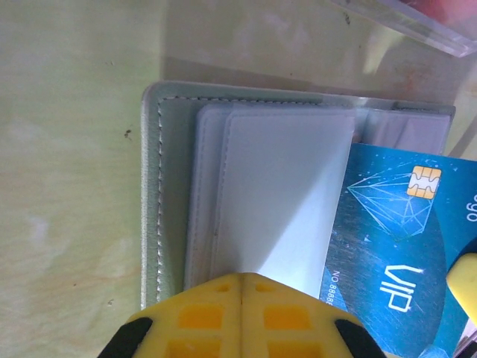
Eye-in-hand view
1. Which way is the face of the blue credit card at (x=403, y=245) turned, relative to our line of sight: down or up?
down
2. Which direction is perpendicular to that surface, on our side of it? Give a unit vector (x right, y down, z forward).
[-0.49, 0.15, -0.86]
